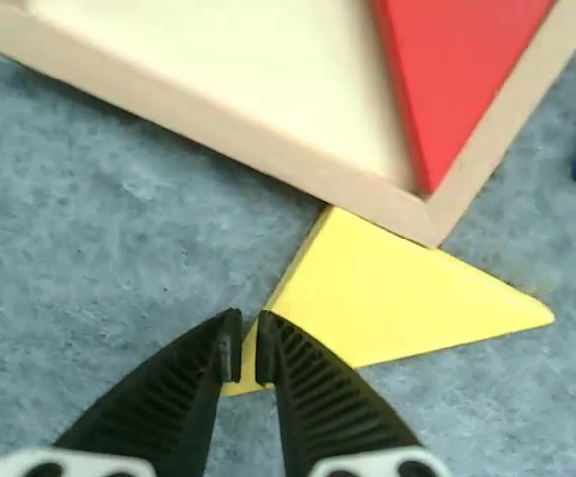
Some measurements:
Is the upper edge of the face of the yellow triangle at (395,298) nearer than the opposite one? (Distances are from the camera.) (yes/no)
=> yes
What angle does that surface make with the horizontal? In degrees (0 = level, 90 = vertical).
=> 4 deg
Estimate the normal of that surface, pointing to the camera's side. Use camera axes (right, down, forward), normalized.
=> [0.01, 0.46, -0.89]
